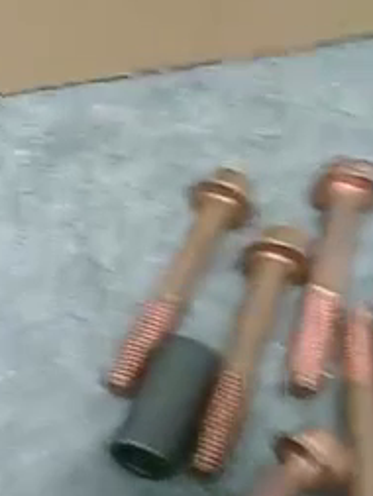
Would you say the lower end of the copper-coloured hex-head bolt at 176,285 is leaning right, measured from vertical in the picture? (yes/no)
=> No.
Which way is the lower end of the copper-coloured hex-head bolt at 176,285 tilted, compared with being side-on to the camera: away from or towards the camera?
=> Towards.
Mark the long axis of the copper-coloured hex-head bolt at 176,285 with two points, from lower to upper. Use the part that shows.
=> 113,391 and 242,174
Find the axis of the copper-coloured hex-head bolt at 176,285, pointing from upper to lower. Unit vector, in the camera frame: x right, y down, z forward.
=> (-0.42, 0.71, -0.56)
